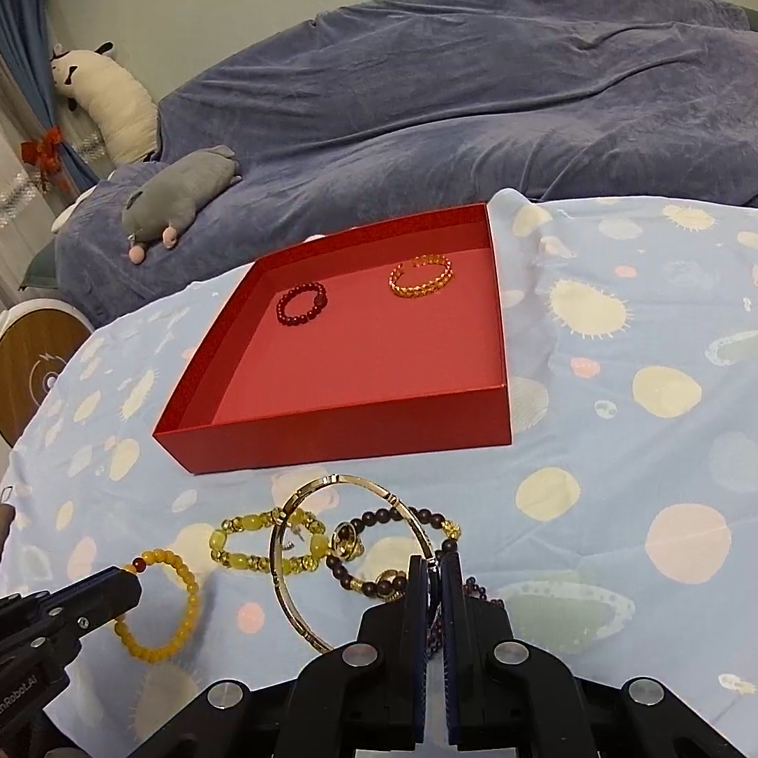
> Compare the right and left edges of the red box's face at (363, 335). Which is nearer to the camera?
right
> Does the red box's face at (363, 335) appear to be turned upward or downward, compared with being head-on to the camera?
up
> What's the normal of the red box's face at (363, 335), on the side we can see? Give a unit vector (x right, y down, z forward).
(-0.31, -0.68, -0.66)
